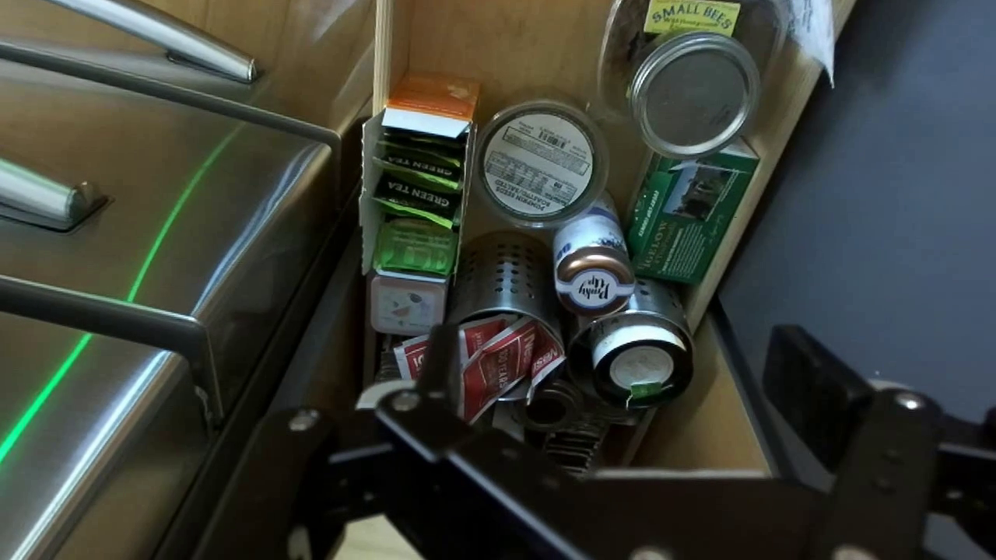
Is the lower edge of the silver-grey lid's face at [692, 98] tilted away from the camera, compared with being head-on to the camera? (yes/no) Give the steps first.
Normal (right, down, forward): (-0.04, 0.62, -0.79)
Result: yes
